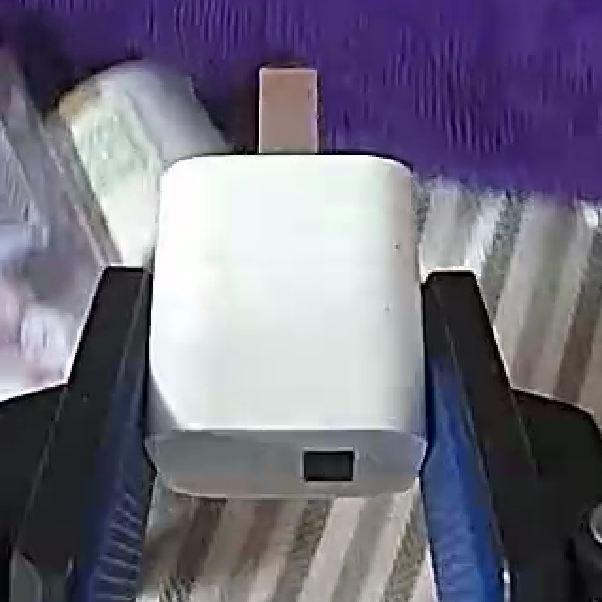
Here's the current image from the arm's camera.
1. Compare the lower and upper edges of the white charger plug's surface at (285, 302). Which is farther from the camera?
Upper.
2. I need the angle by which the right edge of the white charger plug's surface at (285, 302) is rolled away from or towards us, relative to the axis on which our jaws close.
7 degrees towards.
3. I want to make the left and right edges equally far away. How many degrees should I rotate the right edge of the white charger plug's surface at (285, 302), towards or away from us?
Turn it 7 degrees away from us.
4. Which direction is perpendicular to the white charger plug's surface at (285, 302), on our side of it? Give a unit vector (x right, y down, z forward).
[-0.10, -0.38, -0.92]
